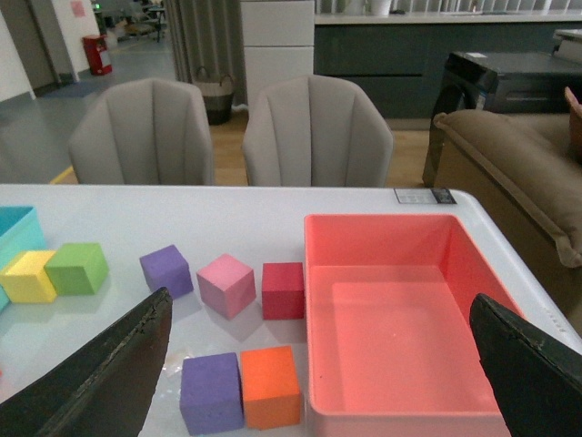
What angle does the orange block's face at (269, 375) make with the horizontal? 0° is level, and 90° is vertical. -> 4 degrees.
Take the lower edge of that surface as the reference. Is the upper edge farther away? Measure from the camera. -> Yes.
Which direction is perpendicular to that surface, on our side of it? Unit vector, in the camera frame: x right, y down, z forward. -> x=0.01, y=-0.81, z=-0.58
